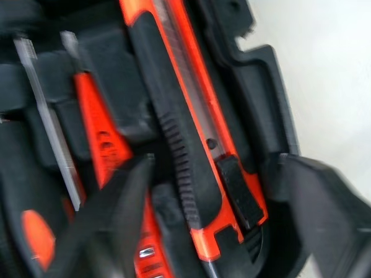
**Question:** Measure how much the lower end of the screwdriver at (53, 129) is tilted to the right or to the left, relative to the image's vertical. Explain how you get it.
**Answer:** Ends: lower (83, 208); upper (18, 37)
Result: 21 degrees to the right

